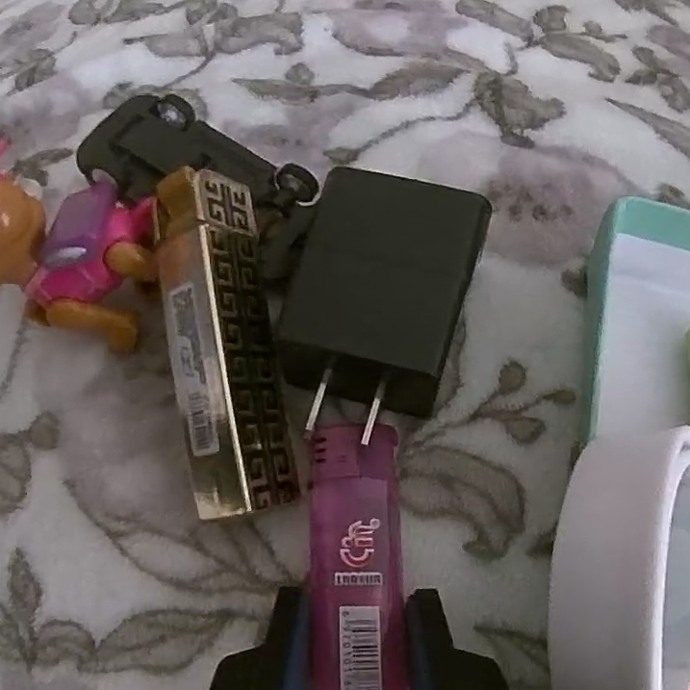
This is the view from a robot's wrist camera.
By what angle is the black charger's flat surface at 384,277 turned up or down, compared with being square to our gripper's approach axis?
up by 26°
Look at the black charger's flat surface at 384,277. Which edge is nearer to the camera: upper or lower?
lower
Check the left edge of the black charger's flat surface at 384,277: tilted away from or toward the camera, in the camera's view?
toward
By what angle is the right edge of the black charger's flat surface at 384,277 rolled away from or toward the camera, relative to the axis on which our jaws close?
away by 5°
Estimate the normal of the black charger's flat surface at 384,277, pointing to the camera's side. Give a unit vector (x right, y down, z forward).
(0.09, -0.35, -0.93)
